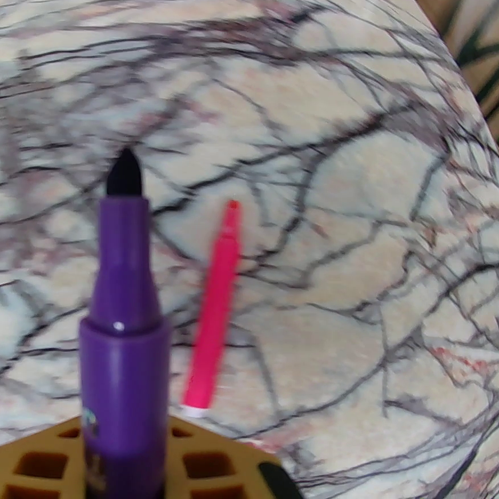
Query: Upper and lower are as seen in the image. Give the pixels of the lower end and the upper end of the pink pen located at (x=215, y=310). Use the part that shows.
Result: (x=192, y=417) and (x=231, y=200)
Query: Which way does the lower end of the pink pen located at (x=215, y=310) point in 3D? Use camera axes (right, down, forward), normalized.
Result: (-0.11, 0.94, -0.31)
